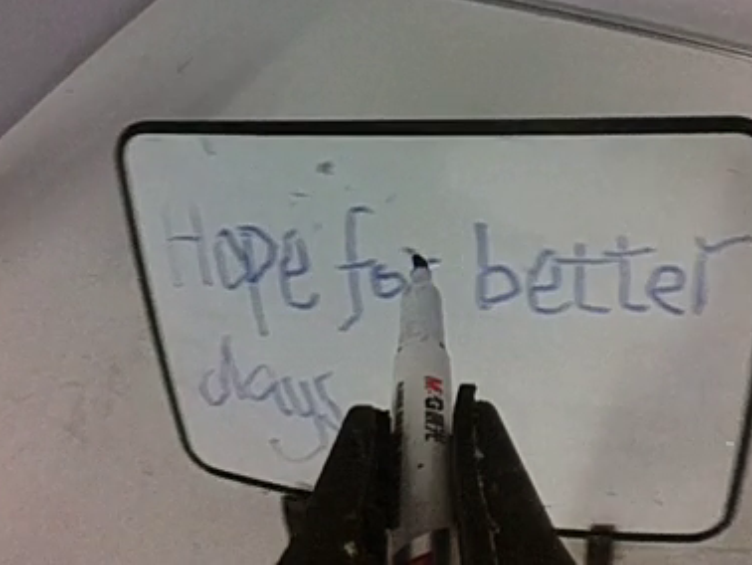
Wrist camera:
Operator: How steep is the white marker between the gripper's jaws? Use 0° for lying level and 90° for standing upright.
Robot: 28 degrees
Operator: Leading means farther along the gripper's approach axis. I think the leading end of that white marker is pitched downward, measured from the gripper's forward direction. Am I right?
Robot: Yes
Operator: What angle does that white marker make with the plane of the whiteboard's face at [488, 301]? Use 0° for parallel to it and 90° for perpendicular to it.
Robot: 75 degrees
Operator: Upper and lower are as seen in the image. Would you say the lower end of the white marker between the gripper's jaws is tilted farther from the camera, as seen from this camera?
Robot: No
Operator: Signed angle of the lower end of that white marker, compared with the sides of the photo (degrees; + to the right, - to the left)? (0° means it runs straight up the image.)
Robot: 0
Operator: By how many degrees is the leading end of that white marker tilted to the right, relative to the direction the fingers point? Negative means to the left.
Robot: 0
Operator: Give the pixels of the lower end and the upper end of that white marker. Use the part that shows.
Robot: [425, 564] and [423, 255]
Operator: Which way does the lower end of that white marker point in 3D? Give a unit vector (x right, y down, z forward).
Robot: x=-0.06, y=0.48, z=-0.88
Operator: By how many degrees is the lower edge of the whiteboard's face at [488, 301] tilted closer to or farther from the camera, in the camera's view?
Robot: Farther from the camera by 29 degrees
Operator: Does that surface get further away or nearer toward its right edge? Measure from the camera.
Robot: Nearer
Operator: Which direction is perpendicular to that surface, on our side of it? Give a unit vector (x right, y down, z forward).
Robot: x=-0.32, y=0.44, z=-0.84
